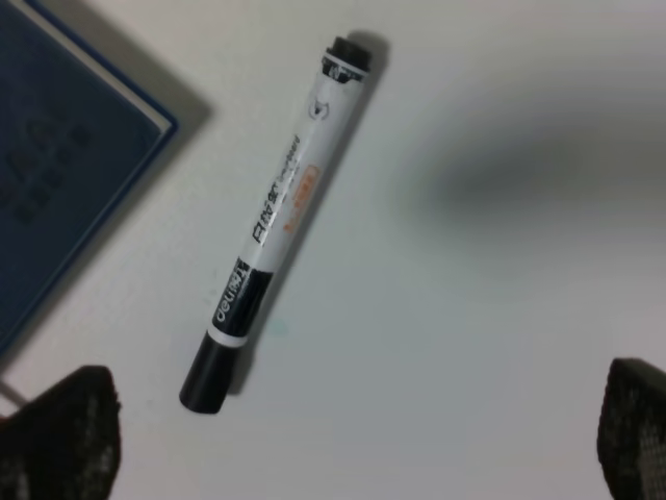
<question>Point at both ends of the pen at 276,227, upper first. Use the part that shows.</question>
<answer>358,44 and 193,411</answer>
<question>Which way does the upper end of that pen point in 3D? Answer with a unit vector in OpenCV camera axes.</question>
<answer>[0.42, -0.85, -0.33]</answer>
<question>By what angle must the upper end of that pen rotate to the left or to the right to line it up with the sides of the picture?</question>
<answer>turn it 24 deg left</answer>
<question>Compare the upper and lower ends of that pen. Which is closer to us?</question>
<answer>upper</answer>
